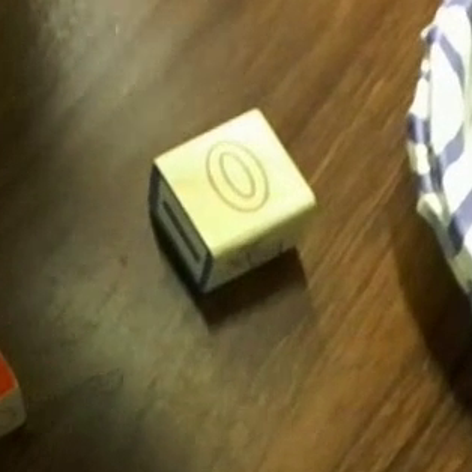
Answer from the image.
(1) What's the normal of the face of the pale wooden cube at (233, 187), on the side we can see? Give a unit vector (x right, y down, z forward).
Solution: (0.11, -0.40, -0.91)
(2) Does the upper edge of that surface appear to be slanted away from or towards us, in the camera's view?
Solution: Away.
